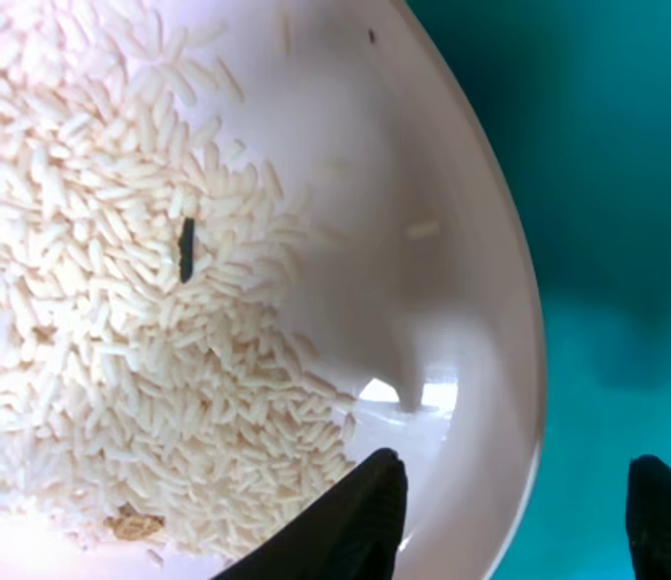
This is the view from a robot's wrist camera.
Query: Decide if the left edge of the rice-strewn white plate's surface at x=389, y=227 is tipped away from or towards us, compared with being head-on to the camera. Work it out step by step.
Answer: Normal (right, down, forward): (-0.36, 0.33, -0.87)
Result: away from us
